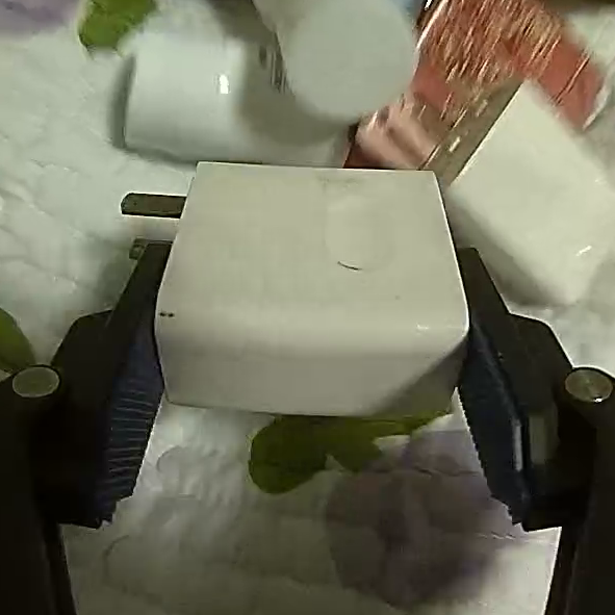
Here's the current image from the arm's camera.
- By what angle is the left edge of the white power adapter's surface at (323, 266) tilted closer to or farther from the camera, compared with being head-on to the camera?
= closer by 3°
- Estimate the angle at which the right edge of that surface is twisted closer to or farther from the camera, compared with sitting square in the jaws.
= farther by 1°
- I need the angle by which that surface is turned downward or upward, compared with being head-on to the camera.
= up by 43°
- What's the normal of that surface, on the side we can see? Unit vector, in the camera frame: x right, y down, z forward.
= [0.02, -0.64, -0.77]
